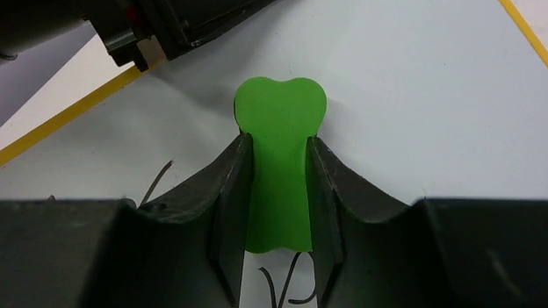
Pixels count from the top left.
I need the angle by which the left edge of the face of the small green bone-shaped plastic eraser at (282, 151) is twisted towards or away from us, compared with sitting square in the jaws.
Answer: towards by 4 degrees
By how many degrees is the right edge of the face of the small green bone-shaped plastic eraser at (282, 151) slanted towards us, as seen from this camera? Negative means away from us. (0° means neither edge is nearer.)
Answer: -5
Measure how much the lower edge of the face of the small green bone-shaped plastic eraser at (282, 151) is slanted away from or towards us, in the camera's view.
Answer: away by 6 degrees
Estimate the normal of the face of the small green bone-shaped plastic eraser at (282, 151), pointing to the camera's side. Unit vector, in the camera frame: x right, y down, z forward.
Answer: (0.07, 0.11, -0.99)
